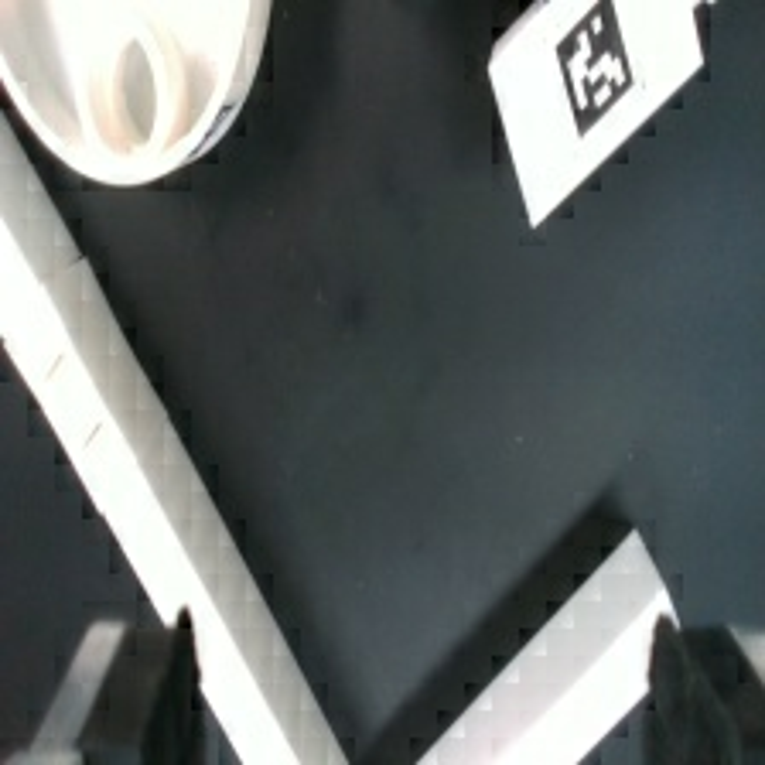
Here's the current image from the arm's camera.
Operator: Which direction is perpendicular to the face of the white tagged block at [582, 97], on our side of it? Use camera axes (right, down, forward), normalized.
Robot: x=-0.02, y=0.30, z=-0.95
